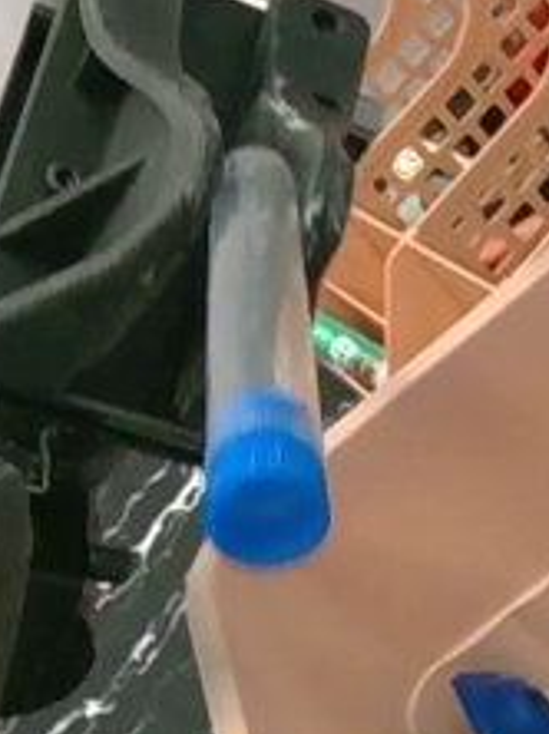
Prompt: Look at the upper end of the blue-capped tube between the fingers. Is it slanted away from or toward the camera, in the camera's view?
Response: Away

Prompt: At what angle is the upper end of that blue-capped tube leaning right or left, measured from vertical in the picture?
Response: Left by 4 deg

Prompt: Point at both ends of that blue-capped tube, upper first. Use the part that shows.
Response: (246, 147) and (278, 567)

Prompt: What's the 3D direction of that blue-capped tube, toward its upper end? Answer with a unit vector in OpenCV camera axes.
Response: (-0.05, -0.54, 0.84)

